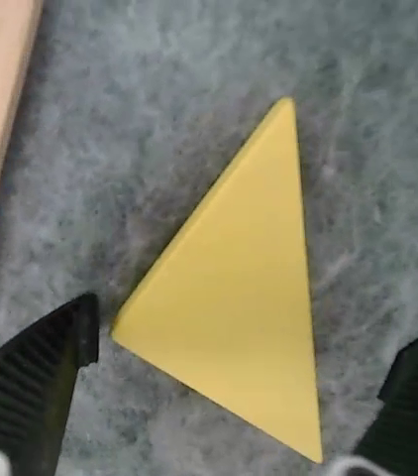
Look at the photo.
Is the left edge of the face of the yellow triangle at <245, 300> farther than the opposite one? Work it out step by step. Normal (right, down, forward): (0.14, 0.34, -0.93)
Result: No.
